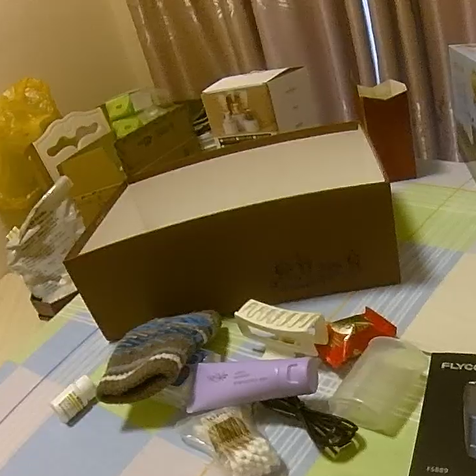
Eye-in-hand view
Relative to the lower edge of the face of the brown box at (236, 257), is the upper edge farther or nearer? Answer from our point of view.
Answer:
Nearer.
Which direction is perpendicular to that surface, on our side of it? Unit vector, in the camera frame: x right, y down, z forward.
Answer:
[-0.10, 0.46, -0.89]
